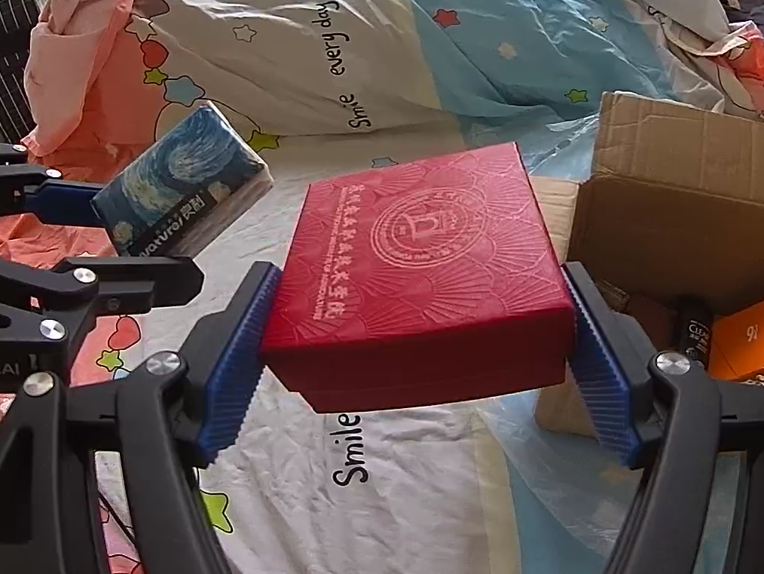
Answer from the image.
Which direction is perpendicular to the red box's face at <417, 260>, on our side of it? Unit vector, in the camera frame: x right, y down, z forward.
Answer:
[-0.27, -0.65, -0.71]
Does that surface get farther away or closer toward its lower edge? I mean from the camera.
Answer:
closer
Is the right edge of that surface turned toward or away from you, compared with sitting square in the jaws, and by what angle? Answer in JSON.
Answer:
{"direction": "toward", "degrees": 13}
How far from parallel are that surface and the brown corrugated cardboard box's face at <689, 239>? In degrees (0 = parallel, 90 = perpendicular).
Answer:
89°
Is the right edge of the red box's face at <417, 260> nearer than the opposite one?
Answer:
yes
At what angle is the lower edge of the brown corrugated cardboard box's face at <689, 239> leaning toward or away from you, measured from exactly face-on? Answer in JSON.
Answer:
{"direction": "away", "degrees": 43}
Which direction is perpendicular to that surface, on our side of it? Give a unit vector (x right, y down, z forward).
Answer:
[-0.42, 0.73, -0.54]
